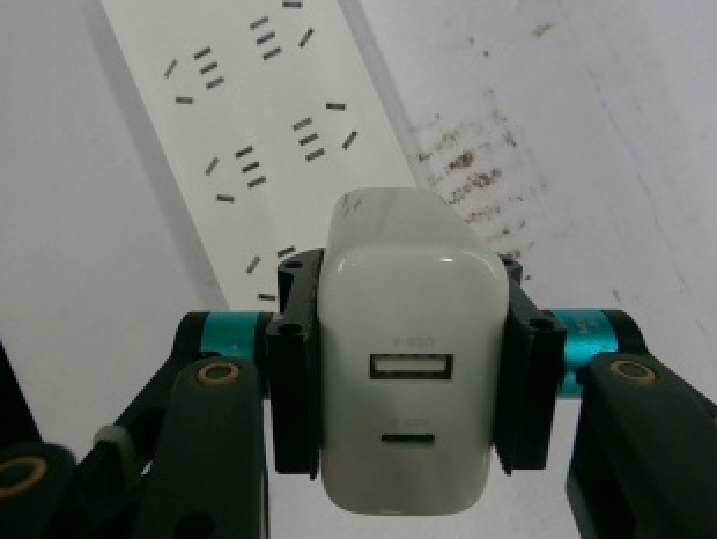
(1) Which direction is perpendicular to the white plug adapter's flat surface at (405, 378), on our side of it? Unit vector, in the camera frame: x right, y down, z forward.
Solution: (0.01, 0.28, -0.96)
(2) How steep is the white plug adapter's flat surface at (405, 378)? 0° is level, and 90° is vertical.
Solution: 14 degrees
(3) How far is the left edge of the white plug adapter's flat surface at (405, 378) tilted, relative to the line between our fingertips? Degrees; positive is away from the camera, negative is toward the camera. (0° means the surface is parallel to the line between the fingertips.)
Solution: 2
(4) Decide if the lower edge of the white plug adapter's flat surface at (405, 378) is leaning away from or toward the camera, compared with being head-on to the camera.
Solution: Away from the camera
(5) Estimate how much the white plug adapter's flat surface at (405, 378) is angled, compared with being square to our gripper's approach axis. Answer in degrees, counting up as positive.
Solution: 3
